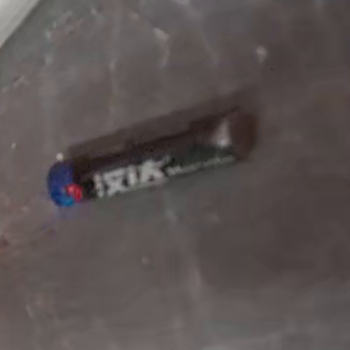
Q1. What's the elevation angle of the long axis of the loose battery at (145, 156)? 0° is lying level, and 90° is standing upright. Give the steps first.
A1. Ends: right (258, 122); left (47, 187)
Axis, left to right (right, down, forward): [0.89, -0.18, -0.41]
Up: [-0.46, -0.02, -0.89]
Result: 3 degrees

